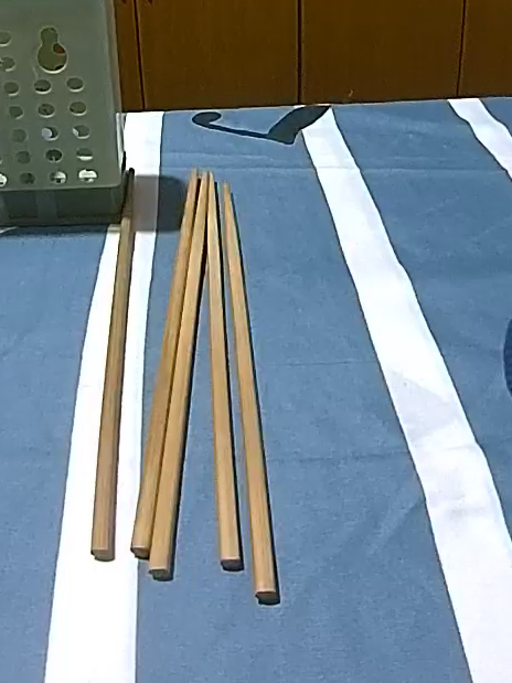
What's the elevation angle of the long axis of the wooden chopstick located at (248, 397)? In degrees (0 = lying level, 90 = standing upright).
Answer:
1°
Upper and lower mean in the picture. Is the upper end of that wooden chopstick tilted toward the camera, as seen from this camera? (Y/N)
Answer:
N
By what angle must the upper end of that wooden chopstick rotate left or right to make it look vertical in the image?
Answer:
turn it 6° right
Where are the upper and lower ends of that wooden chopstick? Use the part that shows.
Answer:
(227, 188) and (269, 604)
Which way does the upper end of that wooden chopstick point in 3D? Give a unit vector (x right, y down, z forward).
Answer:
[-0.09, -0.69, 0.71]
